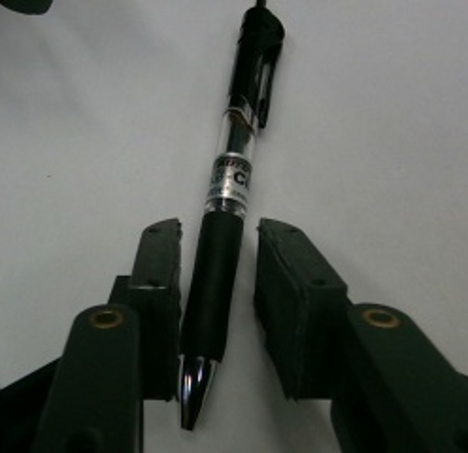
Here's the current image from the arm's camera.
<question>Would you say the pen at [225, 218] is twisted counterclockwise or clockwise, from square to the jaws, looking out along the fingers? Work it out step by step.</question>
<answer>Ends: upper [265, 1]; lower [186, 429]
Axis, lower to upper (right, down, forward): x=0.15, y=-0.88, z=0.45
Fingers: x=-0.12, y=-0.31, z=0.94
Result: Clockwise</answer>
